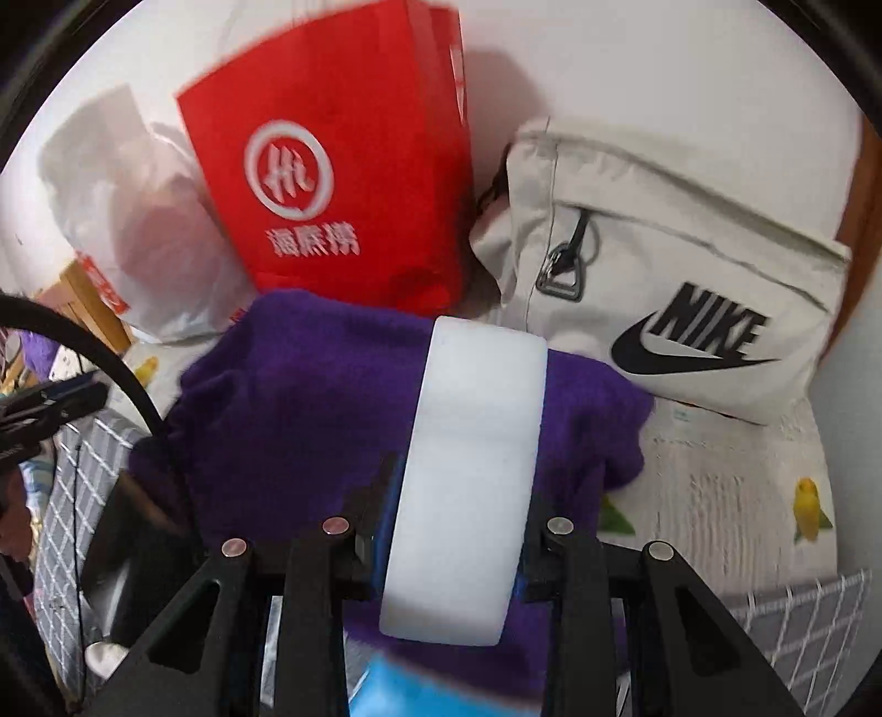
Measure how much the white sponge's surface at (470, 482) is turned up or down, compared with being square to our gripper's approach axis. 38 deg up
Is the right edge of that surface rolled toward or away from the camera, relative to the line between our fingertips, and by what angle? 3 deg toward the camera
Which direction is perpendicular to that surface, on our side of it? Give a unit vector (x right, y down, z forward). (-0.07, -0.44, -0.89)
